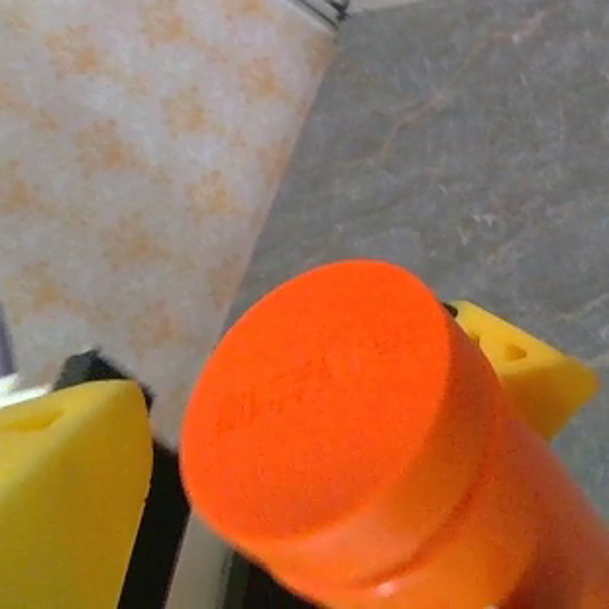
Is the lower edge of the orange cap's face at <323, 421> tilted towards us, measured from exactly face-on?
Yes
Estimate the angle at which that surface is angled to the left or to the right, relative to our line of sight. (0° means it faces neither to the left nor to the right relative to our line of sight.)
27° to the left
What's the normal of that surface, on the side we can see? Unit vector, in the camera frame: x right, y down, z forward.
(-0.41, -0.57, -0.71)
